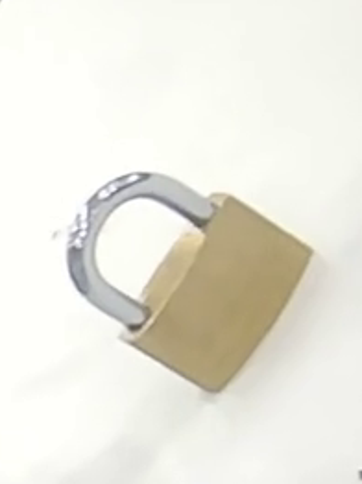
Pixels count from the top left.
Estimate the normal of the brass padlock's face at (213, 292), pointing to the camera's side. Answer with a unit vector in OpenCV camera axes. [0.50, 0.08, -0.86]
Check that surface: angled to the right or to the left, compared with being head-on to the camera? right
